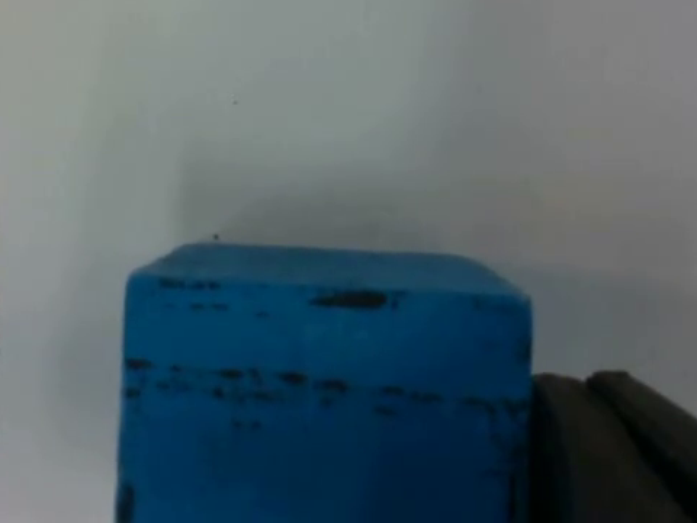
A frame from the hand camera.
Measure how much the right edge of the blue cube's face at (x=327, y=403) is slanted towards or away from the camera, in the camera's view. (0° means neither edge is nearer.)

1 degree towards

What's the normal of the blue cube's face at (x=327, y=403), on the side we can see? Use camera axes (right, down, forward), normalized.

[0.00, 0.03, -1.00]

